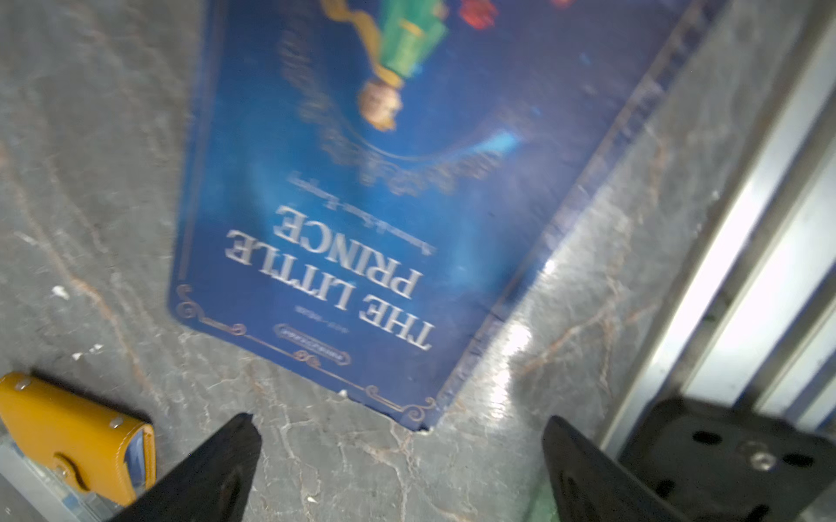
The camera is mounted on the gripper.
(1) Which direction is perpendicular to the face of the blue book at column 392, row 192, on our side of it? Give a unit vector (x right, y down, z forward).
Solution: [-0.06, 0.34, -0.94]
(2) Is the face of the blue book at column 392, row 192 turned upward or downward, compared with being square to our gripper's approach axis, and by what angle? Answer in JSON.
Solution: {"direction": "up", "degrees": 7}
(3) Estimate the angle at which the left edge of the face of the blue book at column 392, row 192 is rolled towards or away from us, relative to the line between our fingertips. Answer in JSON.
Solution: {"direction": "away", "degrees": 7}
